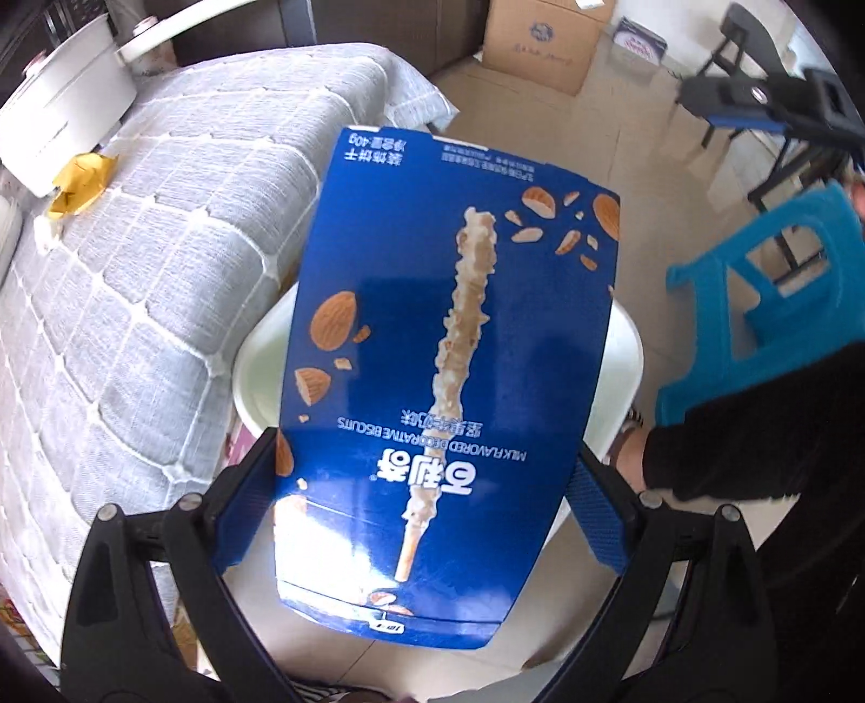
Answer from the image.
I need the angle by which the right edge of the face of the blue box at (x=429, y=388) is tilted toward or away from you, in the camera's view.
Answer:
0 deg
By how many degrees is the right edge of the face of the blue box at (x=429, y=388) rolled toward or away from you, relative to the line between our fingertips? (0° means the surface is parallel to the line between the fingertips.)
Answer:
toward me by 2 deg
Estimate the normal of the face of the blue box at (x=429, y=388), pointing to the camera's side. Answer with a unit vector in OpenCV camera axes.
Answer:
[0.01, 0.06, -1.00]
